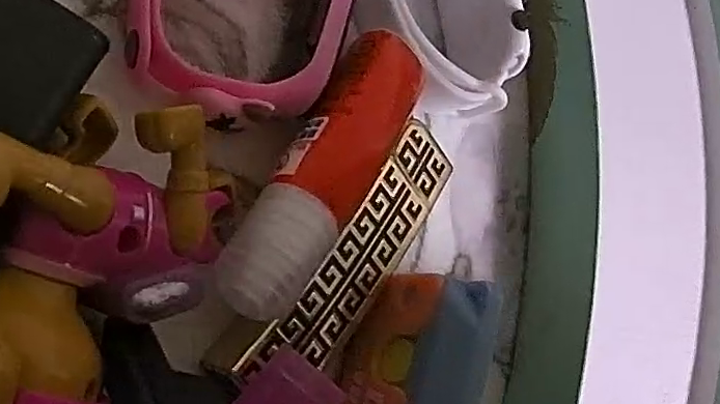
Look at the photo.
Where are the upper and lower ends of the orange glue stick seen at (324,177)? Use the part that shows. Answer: (396,35) and (240,314)
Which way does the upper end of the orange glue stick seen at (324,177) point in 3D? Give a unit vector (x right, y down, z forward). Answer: [0.47, -0.82, 0.34]
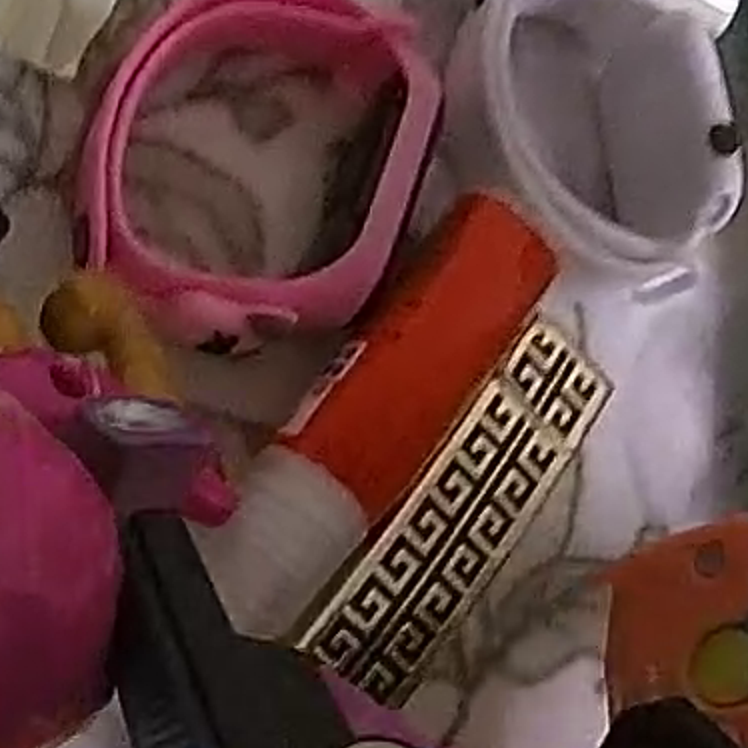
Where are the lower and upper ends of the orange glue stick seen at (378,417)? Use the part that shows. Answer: (221,612) and (524,215)
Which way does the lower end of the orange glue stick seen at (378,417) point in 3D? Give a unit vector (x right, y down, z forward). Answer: [-0.59, 0.76, -0.28]
